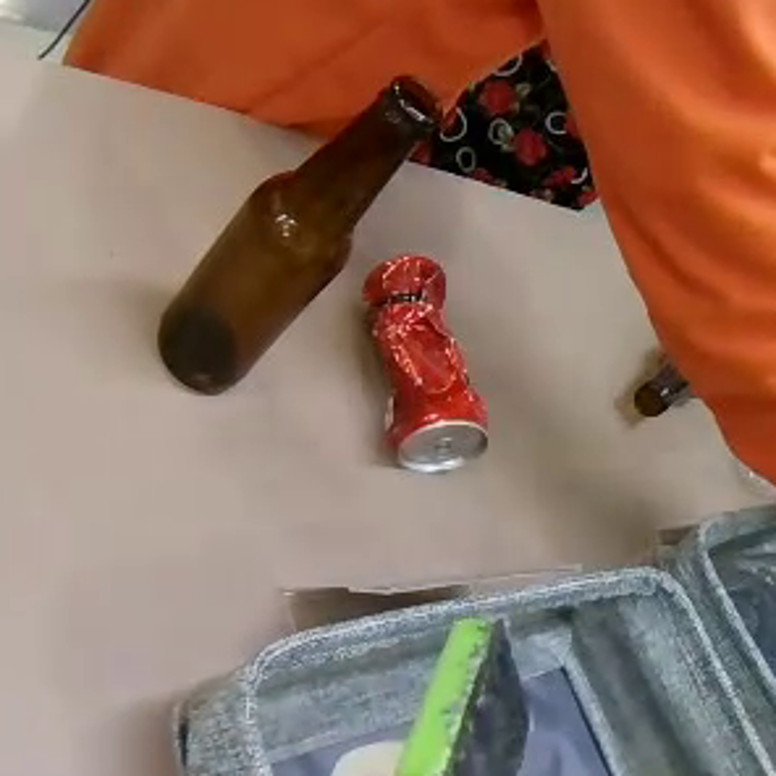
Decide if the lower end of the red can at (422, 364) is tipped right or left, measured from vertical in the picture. Right.
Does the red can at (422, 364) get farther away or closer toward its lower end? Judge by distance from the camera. Closer.
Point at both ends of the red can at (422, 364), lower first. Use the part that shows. (449, 470) and (397, 257)
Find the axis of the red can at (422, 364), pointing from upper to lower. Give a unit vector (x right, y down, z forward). [0.19, 0.84, -0.50]
